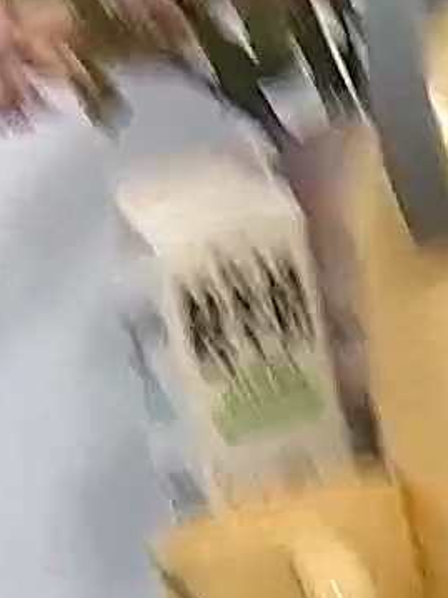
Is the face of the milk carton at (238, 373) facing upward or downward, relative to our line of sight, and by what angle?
5 degrees upward
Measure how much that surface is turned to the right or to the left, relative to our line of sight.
19 degrees to the right
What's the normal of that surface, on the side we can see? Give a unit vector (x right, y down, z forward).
[0.31, -0.13, -0.94]
